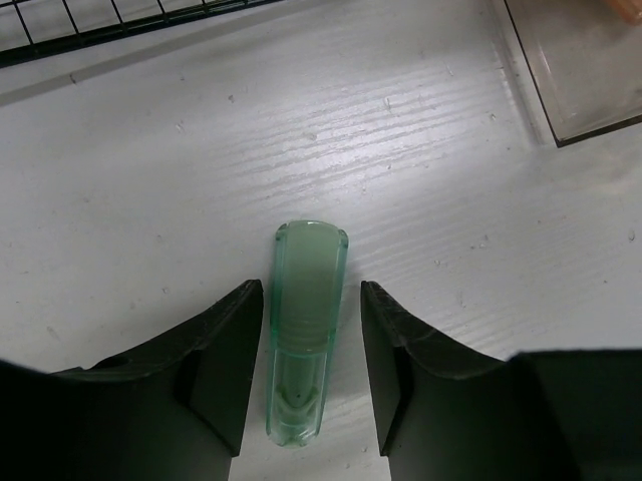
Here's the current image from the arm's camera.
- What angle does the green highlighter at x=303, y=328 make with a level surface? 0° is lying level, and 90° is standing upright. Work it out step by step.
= Ends: upper x=315, y=221; lower x=291, y=447
Axis, lower to upper (right, down, forward): [0.11, -0.99, -0.05]
Up: [0.11, -0.01, -0.99]
Result: 4°
